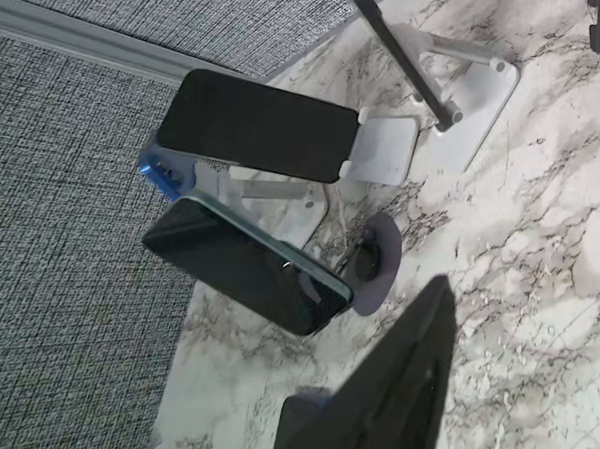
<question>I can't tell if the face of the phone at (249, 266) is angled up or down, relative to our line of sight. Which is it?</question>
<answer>Down</answer>
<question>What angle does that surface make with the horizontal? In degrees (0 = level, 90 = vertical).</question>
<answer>60°</answer>
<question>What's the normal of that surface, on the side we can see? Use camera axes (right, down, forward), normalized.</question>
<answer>[-0.40, 0.66, -0.63]</answer>
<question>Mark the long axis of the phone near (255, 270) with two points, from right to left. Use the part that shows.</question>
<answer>(339, 319) and (160, 215)</answer>
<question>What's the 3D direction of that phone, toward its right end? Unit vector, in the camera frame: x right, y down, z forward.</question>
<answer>[0.80, 0.59, 0.11]</answer>
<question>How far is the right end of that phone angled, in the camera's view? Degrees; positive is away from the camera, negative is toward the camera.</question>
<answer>6</answer>
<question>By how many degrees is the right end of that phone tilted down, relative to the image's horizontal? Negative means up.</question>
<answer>30</answer>
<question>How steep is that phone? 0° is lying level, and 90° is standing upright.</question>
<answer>60°</answer>
